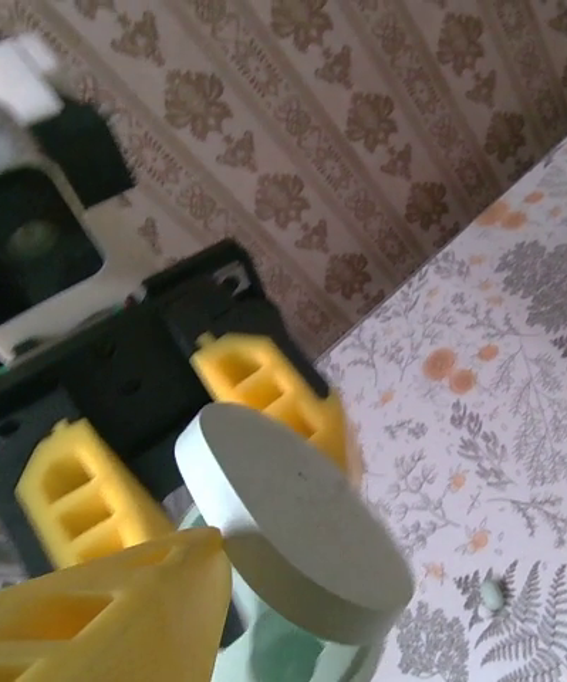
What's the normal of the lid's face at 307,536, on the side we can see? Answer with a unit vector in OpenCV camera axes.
x=0.61, y=-0.73, z=-0.29

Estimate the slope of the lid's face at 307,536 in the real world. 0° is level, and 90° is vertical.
80°

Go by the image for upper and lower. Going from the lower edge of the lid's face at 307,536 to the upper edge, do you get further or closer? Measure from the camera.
Further

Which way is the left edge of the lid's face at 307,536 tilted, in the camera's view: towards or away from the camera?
Towards

